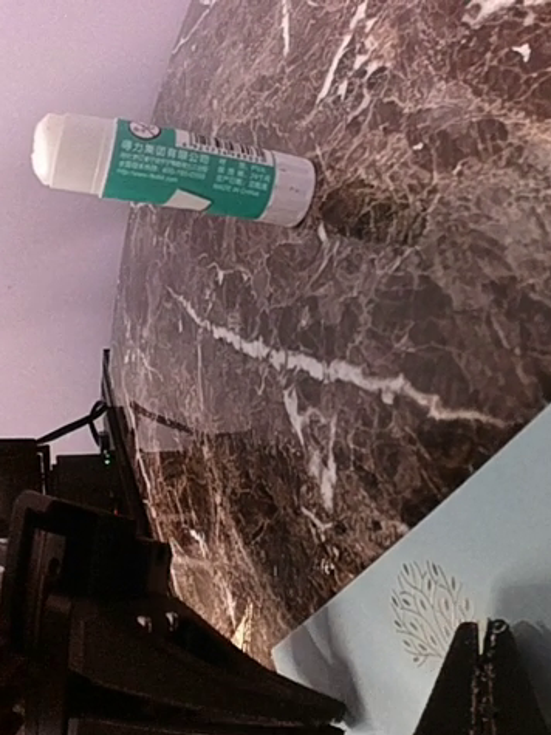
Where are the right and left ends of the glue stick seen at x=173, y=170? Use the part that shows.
x=311, y=201 and x=32, y=145
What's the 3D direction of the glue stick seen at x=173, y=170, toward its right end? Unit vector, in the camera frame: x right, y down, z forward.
[0.91, 0.05, 0.41]
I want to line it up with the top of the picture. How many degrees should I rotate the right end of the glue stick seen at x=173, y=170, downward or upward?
turn it 11 degrees upward
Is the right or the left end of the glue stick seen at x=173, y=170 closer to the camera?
the left end
